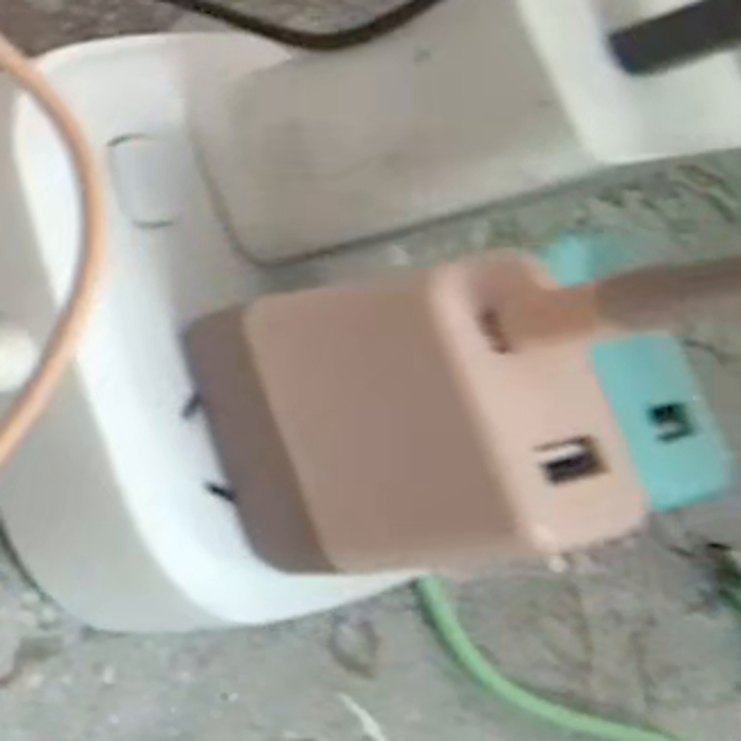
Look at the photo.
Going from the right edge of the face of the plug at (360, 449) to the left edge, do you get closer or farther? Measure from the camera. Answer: farther
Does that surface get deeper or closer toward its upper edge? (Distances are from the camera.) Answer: closer
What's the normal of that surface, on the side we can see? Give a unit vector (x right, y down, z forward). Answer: [-0.57, 0.18, -0.80]
